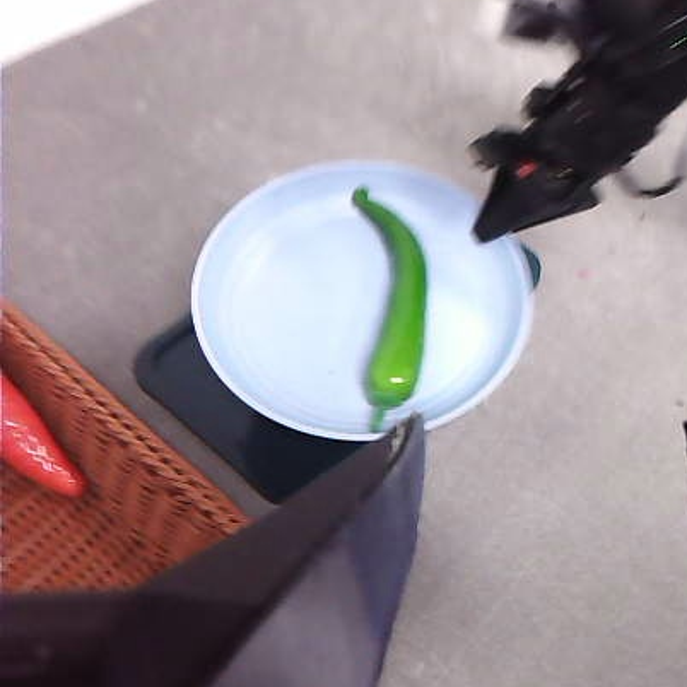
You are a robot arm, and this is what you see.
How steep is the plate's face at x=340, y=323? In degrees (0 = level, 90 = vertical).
7 deg

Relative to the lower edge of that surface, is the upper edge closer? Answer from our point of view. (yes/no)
No

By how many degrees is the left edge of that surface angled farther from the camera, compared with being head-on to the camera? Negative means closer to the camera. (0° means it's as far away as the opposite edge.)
3

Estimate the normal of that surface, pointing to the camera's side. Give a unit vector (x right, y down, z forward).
x=-0.04, y=-0.47, z=-0.88

